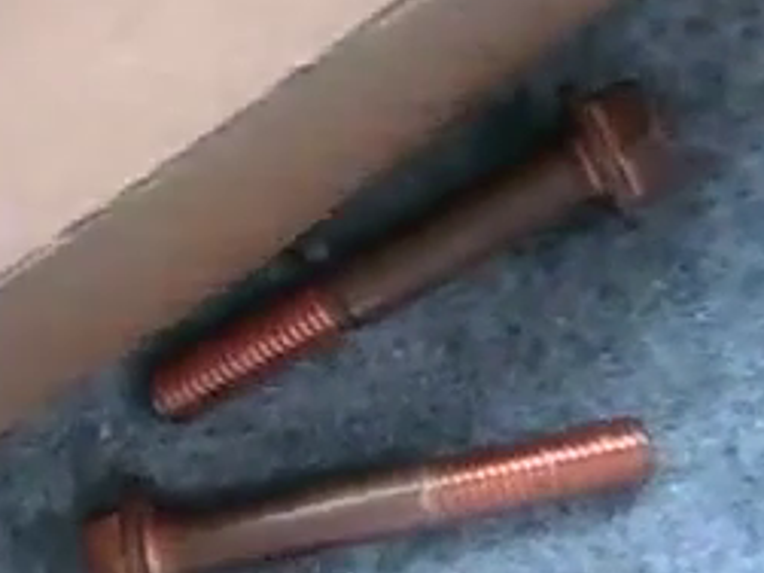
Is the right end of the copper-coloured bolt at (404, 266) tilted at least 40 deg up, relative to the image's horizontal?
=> No
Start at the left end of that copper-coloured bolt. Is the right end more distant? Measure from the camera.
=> No
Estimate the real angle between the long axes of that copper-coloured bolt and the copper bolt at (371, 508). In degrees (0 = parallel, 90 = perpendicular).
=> 15 deg
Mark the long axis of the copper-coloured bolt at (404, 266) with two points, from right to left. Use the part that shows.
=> (663, 125) and (152, 404)
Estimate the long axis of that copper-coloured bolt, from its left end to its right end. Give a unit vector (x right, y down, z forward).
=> x=0.87, y=-0.47, z=-0.16
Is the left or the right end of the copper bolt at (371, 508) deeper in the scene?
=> Left
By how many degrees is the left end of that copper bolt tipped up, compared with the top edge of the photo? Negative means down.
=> -12
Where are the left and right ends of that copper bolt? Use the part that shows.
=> (86, 569) and (652, 448)
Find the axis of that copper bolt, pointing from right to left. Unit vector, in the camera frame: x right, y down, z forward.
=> x=-0.97, y=0.23, z=0.12
